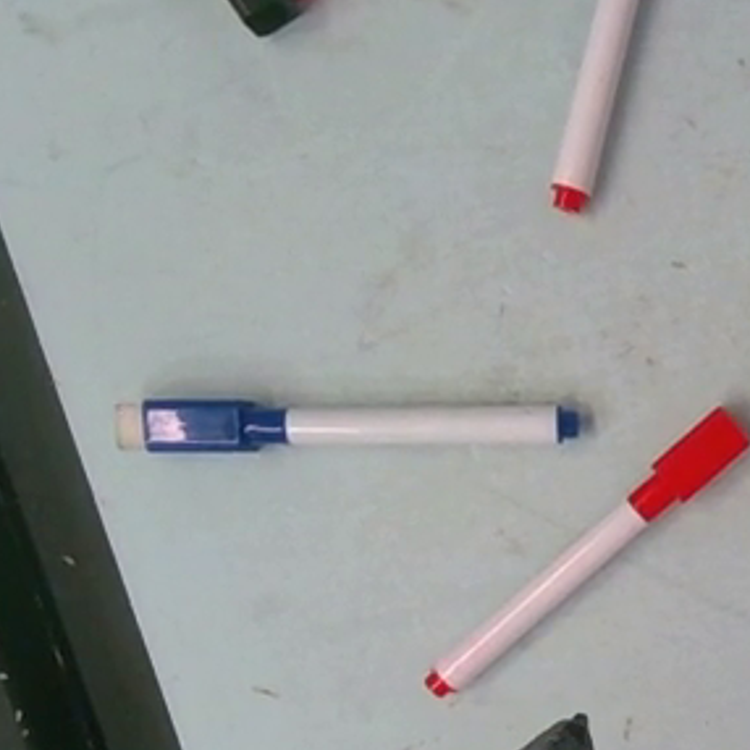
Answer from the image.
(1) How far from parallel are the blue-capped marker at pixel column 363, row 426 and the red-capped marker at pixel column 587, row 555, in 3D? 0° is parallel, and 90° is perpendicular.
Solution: 41°
